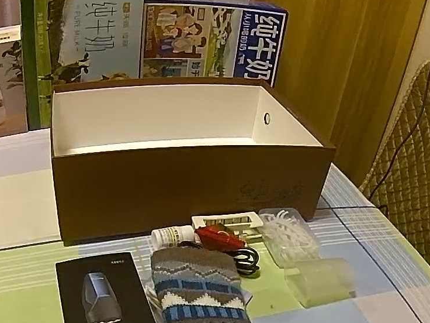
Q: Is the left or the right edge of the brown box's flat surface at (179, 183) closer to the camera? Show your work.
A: Normal (right, down, forward): [0.30, 0.50, -0.81]
Result: Left
